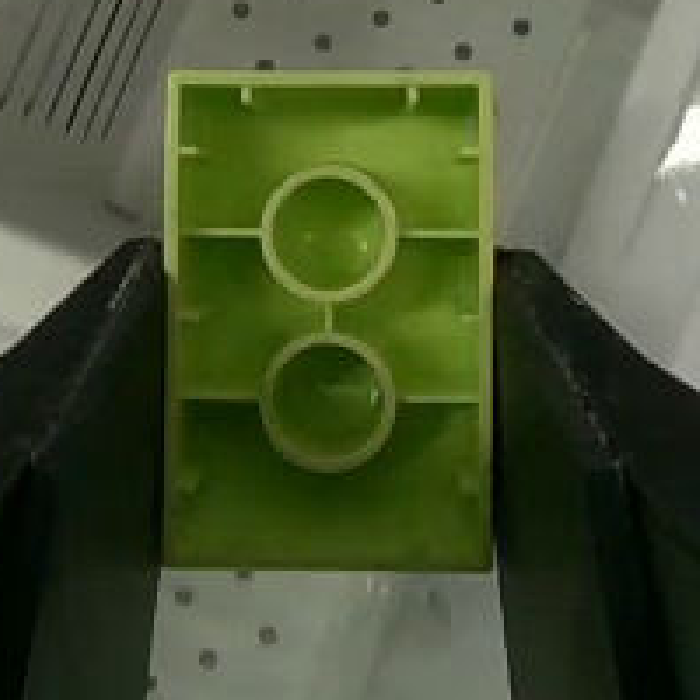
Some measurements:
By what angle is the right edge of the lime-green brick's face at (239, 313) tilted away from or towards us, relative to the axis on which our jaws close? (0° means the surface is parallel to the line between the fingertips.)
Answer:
0 degrees
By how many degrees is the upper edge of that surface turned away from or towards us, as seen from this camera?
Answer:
0 degrees
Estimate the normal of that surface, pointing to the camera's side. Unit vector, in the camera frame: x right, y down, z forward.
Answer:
x=0.00, y=0.02, z=-1.00
